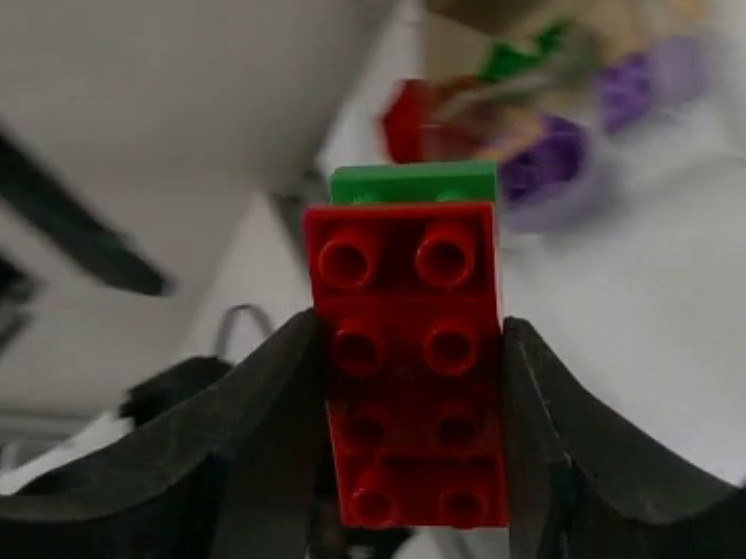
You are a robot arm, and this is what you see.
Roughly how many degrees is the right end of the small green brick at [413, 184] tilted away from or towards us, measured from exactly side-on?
5° towards
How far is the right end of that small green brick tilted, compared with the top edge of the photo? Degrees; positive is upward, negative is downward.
4
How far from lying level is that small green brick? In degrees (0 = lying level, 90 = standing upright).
45°
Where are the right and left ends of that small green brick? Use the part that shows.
[496, 178] and [330, 190]
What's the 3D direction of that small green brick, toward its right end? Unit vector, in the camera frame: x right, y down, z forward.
(0.99, -0.06, -0.15)
